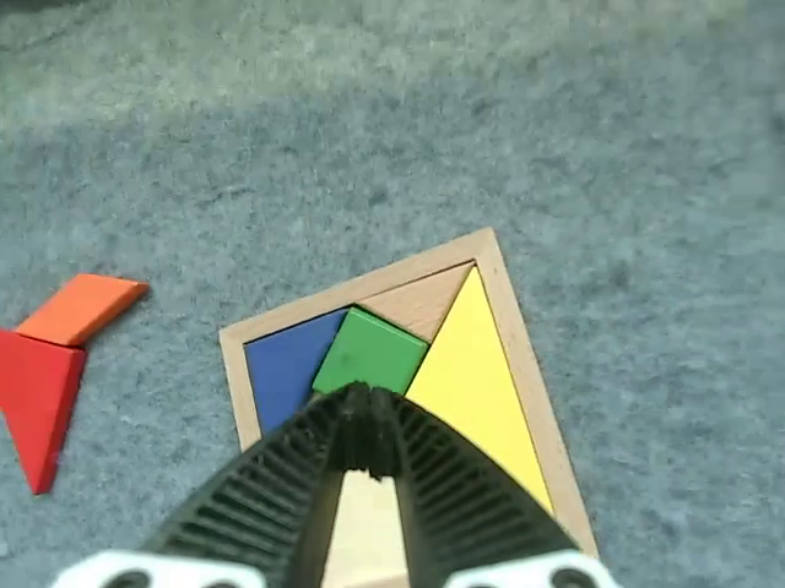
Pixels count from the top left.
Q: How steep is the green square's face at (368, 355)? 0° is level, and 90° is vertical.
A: 1°
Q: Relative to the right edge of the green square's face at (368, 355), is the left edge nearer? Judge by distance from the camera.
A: nope
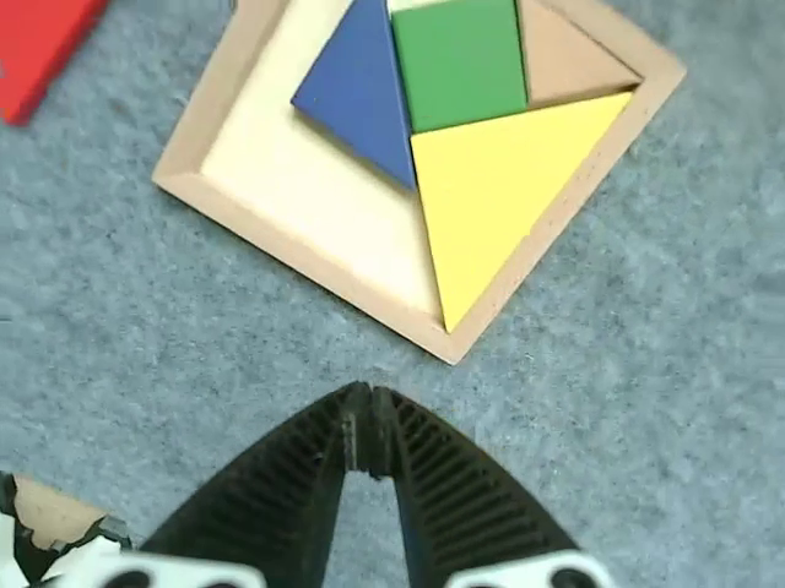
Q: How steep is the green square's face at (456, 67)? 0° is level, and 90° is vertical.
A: 3°
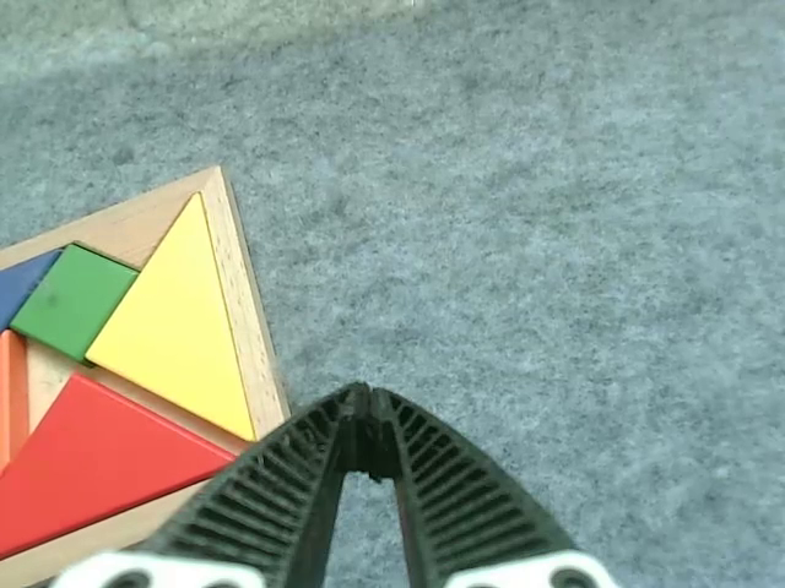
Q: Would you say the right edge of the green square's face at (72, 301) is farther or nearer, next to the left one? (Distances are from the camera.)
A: nearer
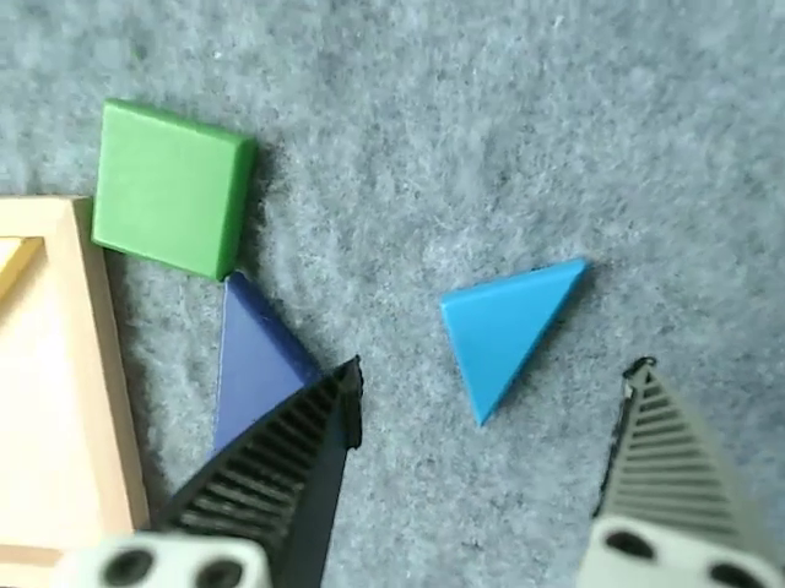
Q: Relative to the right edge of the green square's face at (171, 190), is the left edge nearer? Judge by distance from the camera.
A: nope
